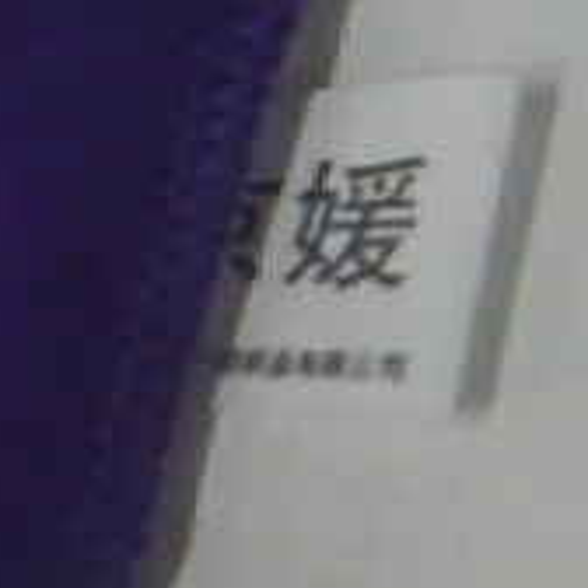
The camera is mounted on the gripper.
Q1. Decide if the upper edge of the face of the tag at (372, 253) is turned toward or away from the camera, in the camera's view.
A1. away

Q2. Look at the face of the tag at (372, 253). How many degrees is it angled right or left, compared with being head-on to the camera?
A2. left by 7 degrees

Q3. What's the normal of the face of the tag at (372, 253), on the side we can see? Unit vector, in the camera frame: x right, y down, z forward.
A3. x=-0.15, y=-0.14, z=-0.98

